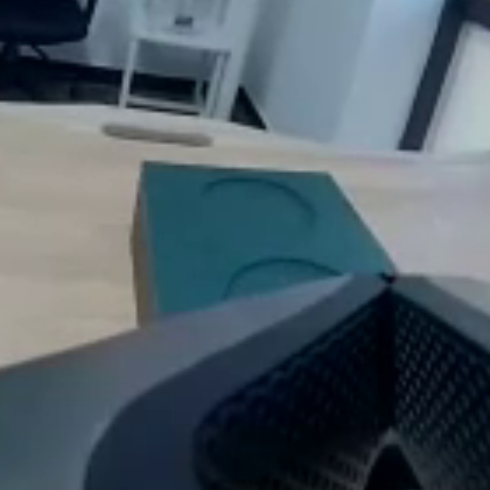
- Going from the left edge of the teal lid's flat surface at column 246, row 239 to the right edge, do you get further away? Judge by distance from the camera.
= yes
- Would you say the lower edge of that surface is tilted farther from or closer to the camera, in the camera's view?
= closer
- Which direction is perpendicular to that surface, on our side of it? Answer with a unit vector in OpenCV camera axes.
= [0.17, -0.80, -0.57]
